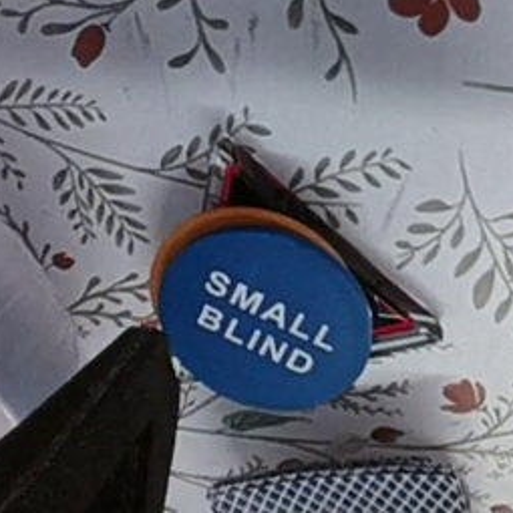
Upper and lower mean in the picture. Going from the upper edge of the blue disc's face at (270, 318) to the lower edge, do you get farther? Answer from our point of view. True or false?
true
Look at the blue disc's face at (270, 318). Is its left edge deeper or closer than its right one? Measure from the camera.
deeper
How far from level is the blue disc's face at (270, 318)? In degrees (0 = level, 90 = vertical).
1°
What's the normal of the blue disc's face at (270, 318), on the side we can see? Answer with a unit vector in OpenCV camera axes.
[-0.24, 0.46, -0.85]
